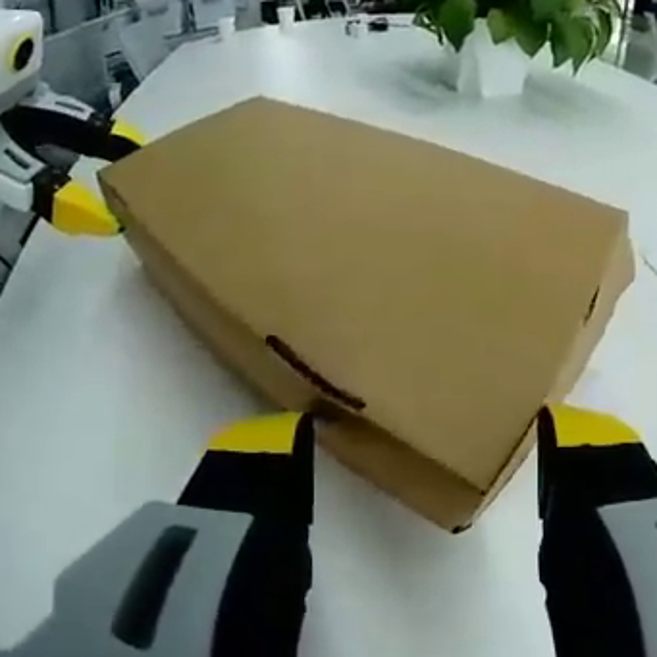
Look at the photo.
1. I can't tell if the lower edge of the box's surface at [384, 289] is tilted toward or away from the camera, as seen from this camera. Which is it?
toward
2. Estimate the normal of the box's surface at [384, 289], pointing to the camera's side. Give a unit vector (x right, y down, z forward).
(-0.15, -0.63, -0.77)
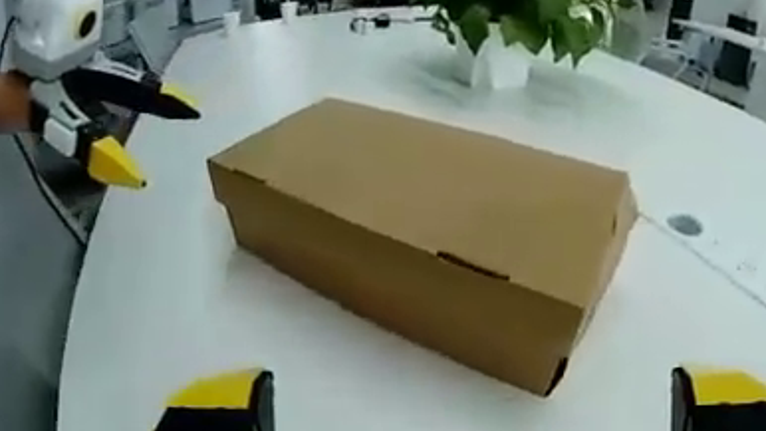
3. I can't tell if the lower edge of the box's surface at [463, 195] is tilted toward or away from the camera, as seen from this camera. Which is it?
toward
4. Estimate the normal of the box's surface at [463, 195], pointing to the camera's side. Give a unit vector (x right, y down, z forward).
(-0.07, -0.82, -0.57)
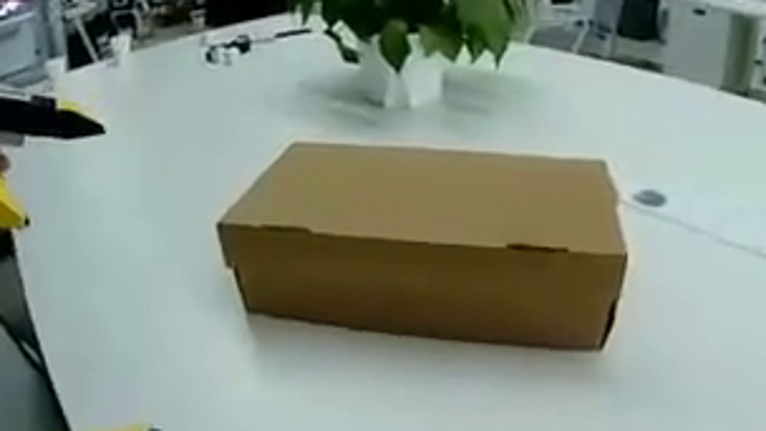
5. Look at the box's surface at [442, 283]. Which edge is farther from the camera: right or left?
left
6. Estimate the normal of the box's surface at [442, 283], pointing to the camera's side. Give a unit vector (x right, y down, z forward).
(-0.26, 0.54, -0.80)
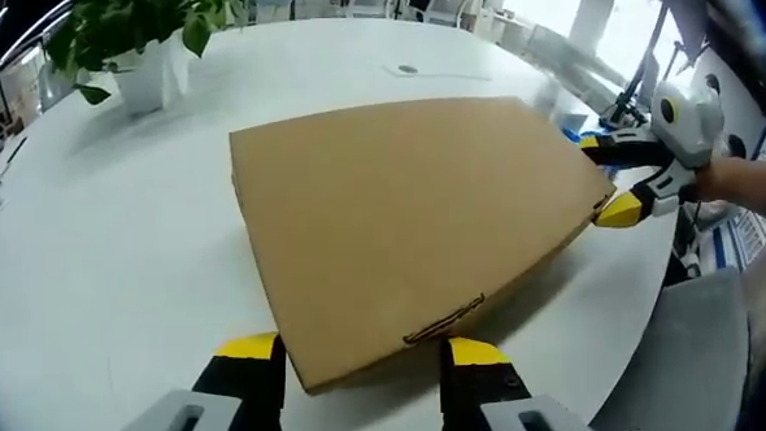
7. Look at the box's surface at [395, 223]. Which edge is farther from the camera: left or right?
right
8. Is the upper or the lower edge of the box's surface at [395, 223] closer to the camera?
lower
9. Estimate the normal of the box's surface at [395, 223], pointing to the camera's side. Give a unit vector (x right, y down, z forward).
(0.16, -0.61, -0.78)
